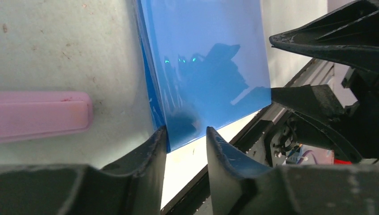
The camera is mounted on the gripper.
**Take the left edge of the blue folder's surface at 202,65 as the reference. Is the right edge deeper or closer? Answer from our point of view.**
Deeper.

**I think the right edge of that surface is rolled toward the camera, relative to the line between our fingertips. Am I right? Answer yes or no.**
No.

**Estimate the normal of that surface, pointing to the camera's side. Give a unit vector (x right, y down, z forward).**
x=0.62, y=0.01, z=-0.78

